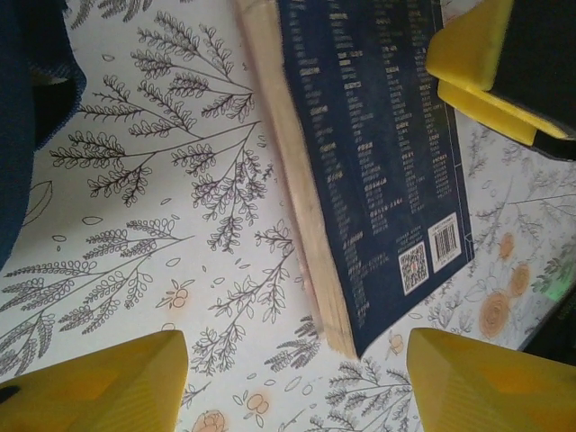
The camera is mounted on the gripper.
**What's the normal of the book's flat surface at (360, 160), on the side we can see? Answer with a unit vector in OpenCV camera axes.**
x=0.59, y=0.03, z=-0.81

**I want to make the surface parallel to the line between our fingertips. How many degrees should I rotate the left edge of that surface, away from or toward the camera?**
turn it away from the camera by 37°

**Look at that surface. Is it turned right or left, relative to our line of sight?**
right

